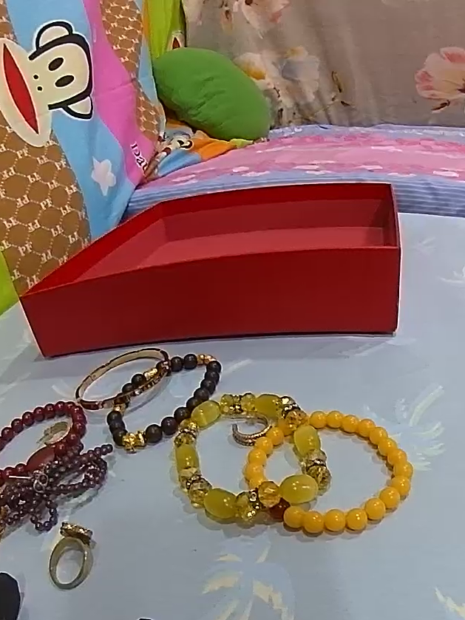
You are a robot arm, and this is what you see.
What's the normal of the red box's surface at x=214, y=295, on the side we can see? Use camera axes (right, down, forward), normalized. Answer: x=-0.25, y=0.47, z=-0.84
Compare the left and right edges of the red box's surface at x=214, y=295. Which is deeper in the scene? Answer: The left edge.
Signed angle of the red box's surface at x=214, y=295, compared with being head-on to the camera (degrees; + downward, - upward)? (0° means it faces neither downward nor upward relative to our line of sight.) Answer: 28
